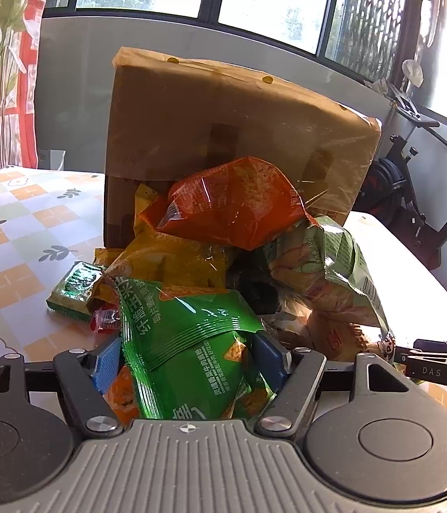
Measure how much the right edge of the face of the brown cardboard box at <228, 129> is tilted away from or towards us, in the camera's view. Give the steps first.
Normal (right, down, forward): x=0.14, y=0.60, z=-0.79
Result: away by 10 degrees
